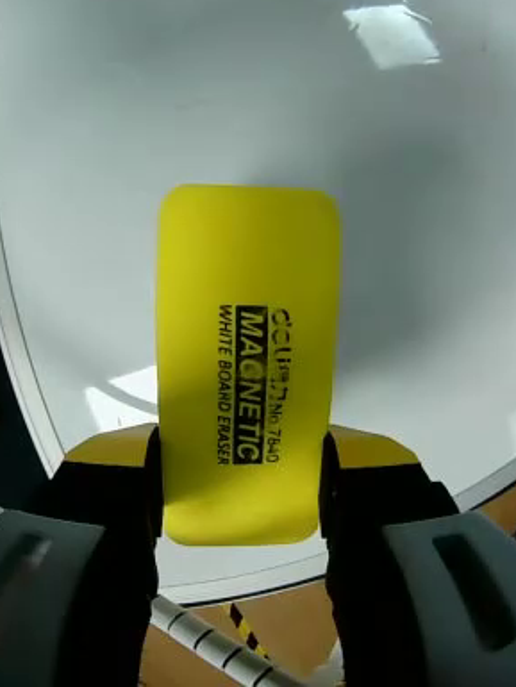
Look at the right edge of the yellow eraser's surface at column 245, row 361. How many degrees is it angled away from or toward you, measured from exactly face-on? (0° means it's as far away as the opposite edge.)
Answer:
5° away
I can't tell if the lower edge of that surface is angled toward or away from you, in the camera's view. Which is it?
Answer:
Away
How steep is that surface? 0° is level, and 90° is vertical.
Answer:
6°
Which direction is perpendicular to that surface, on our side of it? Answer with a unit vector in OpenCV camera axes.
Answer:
(0.12, 0.16, -0.98)
